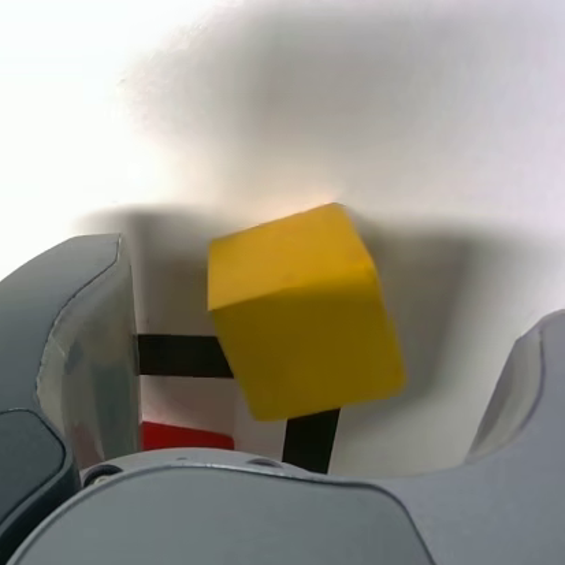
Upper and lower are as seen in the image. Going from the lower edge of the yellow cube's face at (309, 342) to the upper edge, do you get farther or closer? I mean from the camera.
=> closer
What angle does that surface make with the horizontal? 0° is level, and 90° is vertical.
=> 2 degrees
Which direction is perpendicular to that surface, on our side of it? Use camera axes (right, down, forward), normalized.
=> x=0.11, y=0.47, z=-0.88
